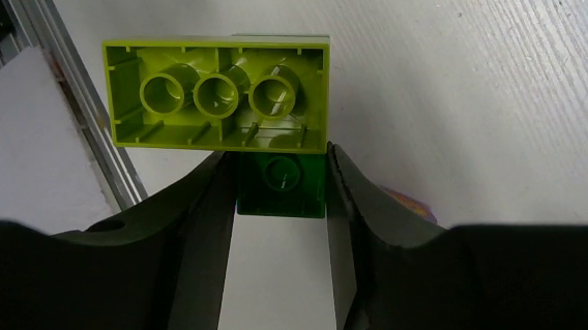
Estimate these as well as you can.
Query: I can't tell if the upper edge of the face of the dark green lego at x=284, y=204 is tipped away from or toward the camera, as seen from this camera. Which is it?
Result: toward
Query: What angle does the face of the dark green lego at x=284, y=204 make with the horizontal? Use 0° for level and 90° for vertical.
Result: 17°
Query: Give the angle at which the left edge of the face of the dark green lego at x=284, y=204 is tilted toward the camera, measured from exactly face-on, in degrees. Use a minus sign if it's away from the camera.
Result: -6
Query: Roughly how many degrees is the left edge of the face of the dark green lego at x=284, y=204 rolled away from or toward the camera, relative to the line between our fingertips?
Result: away by 4°
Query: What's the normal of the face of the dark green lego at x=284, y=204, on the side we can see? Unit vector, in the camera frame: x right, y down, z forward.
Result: (-0.08, 0.33, -0.94)
